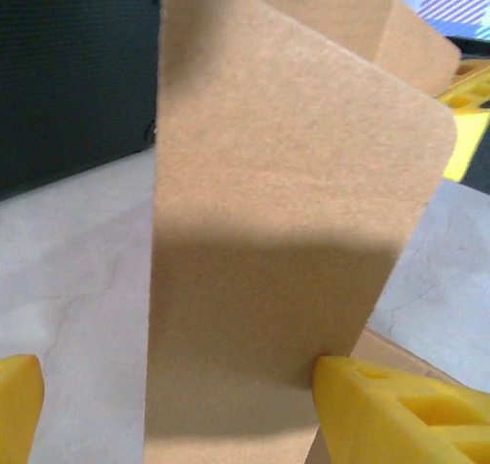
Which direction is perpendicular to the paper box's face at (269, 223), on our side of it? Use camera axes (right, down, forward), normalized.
(0.24, 0.53, -0.81)
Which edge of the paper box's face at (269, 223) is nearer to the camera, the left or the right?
Left.
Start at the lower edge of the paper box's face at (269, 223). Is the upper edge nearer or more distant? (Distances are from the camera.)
Nearer.
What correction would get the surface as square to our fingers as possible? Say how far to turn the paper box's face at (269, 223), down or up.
Turn it 7 degrees up.
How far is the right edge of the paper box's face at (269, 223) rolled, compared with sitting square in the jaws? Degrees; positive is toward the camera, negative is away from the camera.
-5
